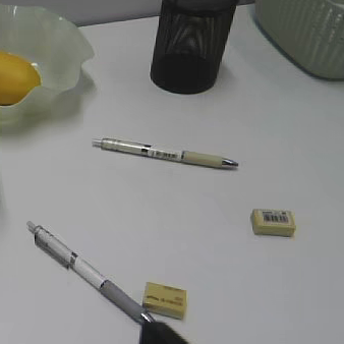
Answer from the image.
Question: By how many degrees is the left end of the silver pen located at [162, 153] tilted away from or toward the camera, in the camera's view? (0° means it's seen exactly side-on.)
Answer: away by 1 deg

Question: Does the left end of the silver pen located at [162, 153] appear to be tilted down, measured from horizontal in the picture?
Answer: no

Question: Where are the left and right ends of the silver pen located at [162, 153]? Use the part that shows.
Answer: [92, 141] and [238, 166]

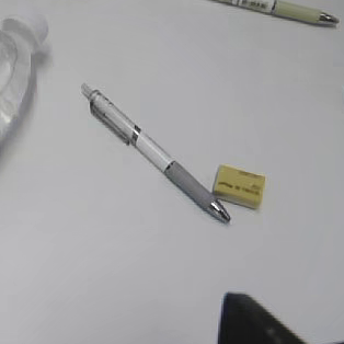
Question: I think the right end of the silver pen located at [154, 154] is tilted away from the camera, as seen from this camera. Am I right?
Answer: no

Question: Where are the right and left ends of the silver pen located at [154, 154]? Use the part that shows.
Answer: [229, 221] and [80, 88]

